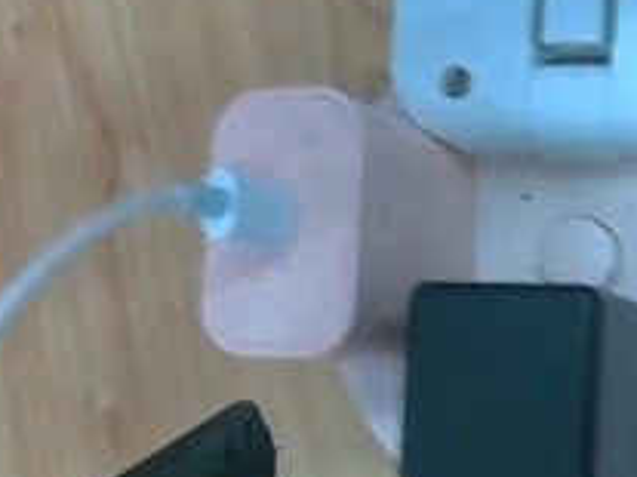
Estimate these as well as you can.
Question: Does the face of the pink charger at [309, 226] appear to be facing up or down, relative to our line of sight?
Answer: up

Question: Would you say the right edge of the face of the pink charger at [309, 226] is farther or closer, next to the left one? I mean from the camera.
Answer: closer

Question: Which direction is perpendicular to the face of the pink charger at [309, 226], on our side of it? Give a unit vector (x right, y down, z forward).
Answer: [-0.45, -0.14, -0.88]

